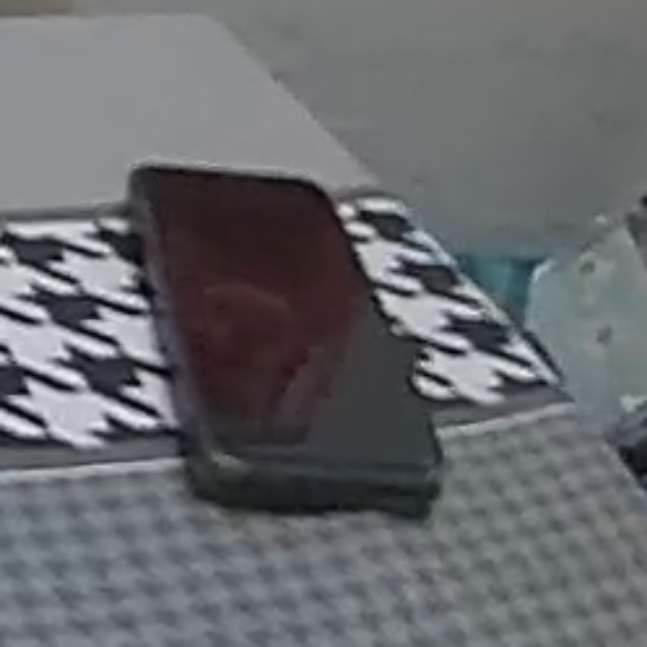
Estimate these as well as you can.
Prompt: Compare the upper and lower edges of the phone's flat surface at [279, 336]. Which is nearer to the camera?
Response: Lower

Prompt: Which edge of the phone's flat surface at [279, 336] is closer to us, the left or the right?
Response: Left

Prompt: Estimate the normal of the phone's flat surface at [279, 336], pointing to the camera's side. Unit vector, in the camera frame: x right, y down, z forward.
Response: x=0.25, y=-0.83, z=-0.49

